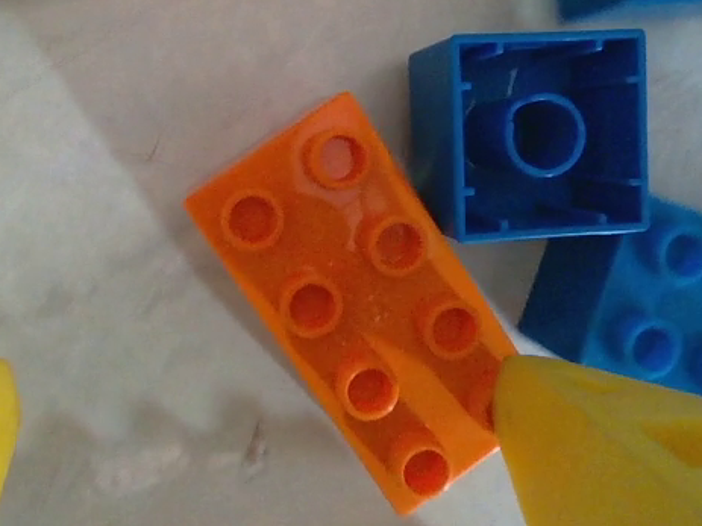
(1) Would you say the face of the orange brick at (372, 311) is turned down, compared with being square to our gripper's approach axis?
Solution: Nope
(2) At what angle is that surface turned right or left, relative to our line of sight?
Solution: 16° right
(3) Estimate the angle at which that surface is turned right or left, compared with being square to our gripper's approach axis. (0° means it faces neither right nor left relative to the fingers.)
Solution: 5° right
